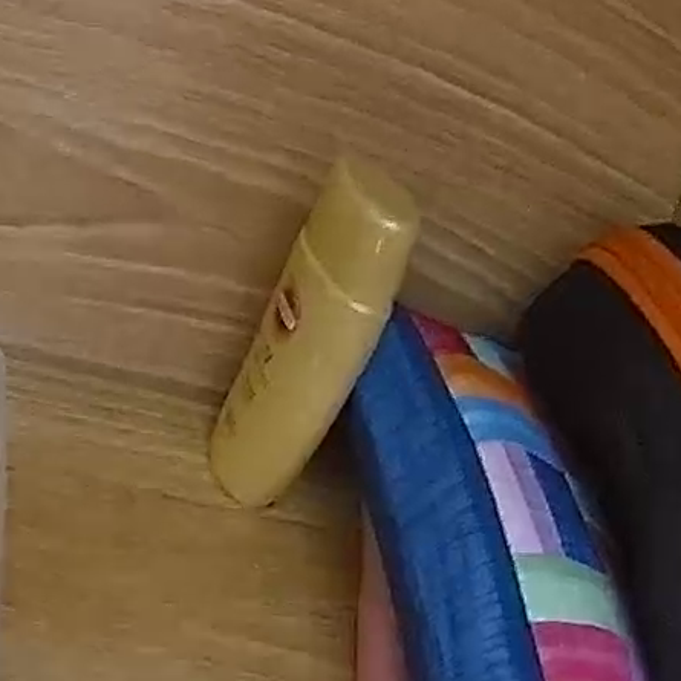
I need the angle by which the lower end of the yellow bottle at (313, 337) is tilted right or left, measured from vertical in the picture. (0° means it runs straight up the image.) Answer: 23 deg left
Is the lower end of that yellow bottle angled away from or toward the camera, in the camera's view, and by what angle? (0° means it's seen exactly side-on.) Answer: 26 deg away from the camera
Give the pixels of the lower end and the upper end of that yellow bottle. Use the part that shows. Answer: (234, 500) and (377, 169)
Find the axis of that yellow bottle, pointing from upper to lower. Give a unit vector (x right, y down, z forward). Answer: (-0.41, 0.81, 0.42)
